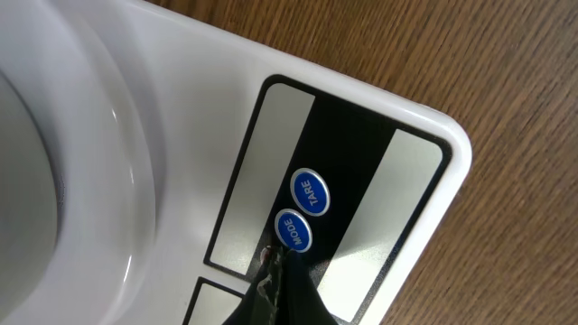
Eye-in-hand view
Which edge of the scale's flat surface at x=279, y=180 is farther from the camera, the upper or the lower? Lower
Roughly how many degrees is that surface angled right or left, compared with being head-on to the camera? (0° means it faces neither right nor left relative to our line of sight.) 13 degrees left
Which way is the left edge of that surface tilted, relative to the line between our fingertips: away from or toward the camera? Away
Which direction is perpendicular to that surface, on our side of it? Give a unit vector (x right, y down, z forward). x=-0.19, y=0.21, z=-0.96
